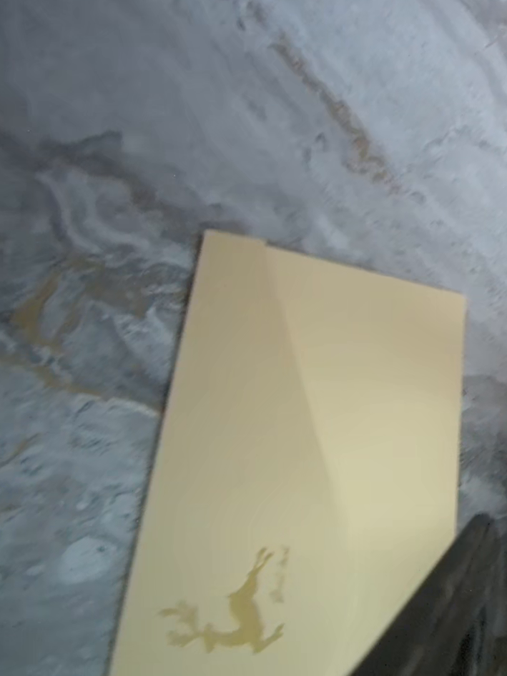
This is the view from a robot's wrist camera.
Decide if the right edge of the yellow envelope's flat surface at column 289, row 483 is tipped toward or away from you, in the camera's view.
Away
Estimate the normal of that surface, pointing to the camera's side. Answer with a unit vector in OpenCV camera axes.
x=0.37, y=-0.15, z=-0.92
